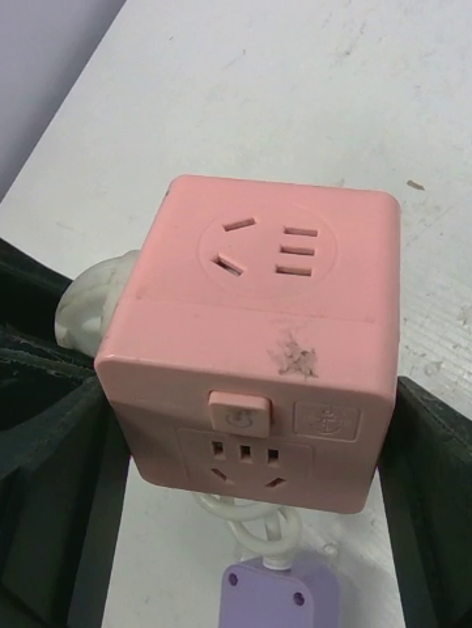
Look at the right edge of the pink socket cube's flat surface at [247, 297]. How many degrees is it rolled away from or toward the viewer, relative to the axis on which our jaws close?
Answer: 1° toward the viewer
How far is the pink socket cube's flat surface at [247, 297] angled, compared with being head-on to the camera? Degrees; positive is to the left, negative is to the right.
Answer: 3
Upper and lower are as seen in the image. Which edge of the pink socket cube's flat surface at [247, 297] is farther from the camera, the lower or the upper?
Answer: the upper edge
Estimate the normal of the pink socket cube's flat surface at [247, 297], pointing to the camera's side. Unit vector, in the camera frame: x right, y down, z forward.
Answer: [-0.06, -0.64, -0.77]
